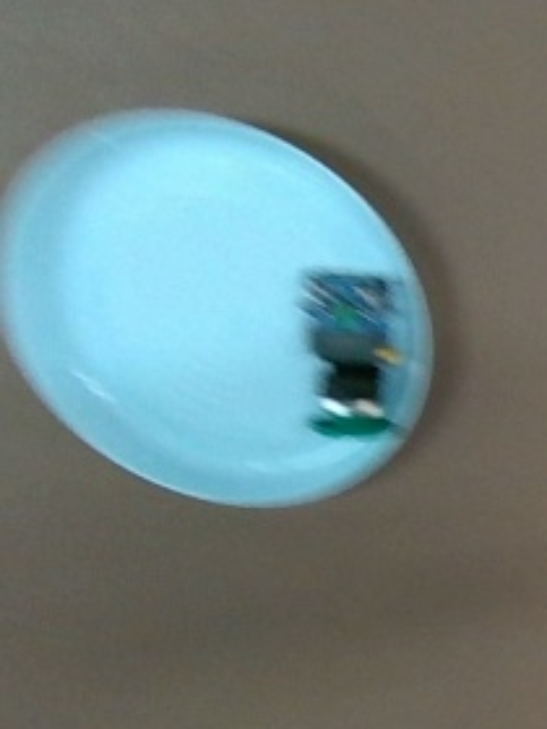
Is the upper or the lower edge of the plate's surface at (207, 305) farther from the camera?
Lower.
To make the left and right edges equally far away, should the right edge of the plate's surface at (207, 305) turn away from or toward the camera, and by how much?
Turn it away from the camera by 23°.
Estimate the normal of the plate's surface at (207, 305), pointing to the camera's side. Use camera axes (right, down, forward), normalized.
(-0.35, 0.21, -0.91)
